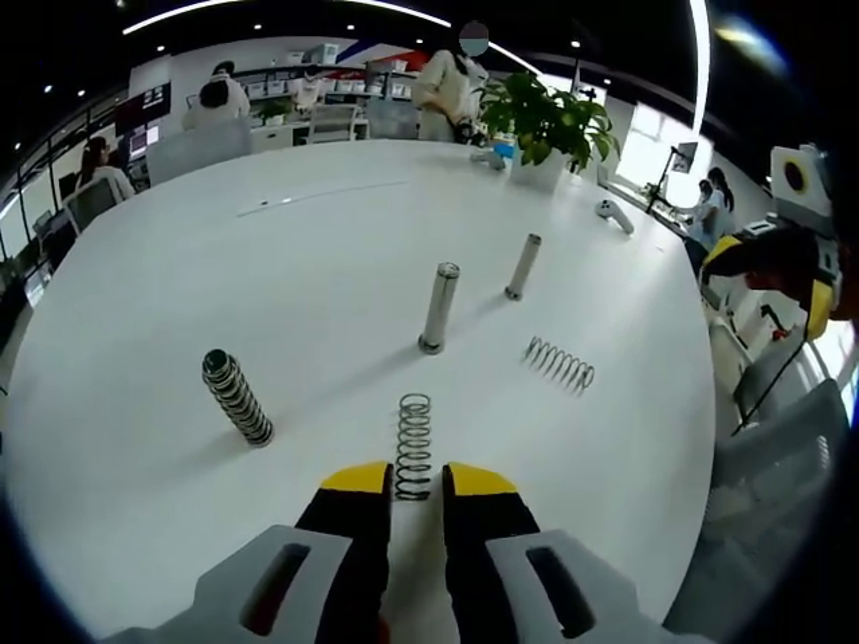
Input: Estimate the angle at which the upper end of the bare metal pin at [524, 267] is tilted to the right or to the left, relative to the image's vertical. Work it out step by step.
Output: Ends: upper [536, 235]; lower [510, 299]
Result: 22° to the right.
